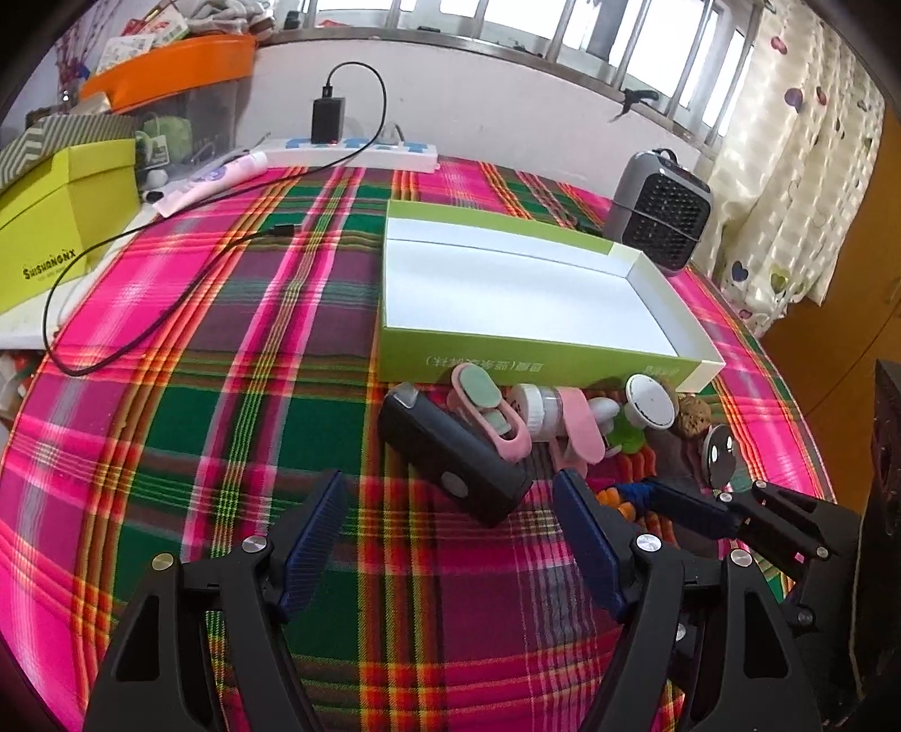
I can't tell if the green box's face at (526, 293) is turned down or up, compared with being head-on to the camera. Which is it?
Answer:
Up.
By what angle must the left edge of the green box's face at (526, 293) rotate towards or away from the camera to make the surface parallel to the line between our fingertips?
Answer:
Turn it away from the camera by 11°.
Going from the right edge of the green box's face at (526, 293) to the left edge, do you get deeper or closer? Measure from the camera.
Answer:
Closer.
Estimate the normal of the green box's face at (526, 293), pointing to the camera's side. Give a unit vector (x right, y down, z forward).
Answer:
(0.20, -0.64, -0.74)
